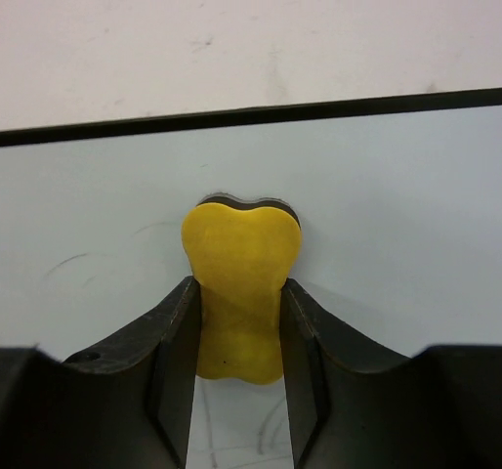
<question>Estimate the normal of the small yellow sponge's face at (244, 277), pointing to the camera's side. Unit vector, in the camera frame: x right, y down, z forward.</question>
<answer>(-0.06, 0.28, -0.96)</answer>
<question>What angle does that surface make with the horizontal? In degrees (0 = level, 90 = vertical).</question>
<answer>34 deg</answer>
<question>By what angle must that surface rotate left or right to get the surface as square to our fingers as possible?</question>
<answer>Turn it right by 6 deg</answer>
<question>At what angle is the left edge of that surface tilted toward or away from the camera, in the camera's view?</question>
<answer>Away from the camera by 5 deg</answer>
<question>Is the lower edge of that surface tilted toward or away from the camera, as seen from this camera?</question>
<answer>Away from the camera</answer>
